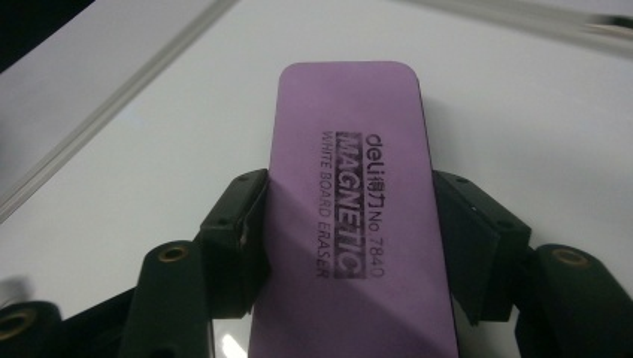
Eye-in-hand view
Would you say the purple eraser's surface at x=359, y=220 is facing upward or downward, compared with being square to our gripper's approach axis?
Up

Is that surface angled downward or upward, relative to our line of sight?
Up

